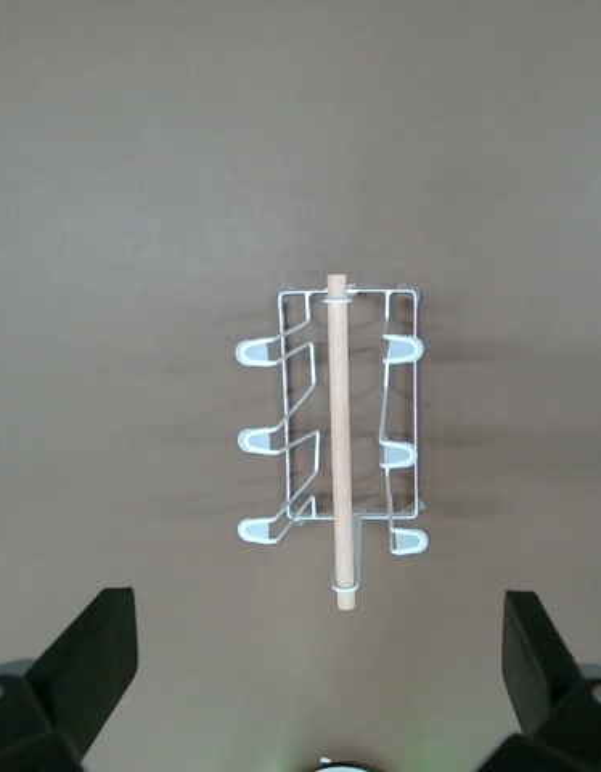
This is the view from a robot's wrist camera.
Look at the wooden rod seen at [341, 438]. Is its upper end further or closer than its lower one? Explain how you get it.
Ends: upper [335, 274]; lower [346, 608]
Axis, lower to upper (right, down, forward): (-0.04, -0.98, -0.18)
Result: closer
